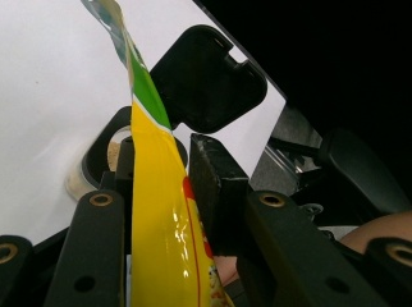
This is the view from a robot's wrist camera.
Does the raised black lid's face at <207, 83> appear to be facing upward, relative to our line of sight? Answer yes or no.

No

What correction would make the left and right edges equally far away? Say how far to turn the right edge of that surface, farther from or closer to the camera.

Turn it 16 deg farther from the camera

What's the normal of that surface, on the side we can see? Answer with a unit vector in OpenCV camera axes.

[-0.26, 0.64, -0.72]

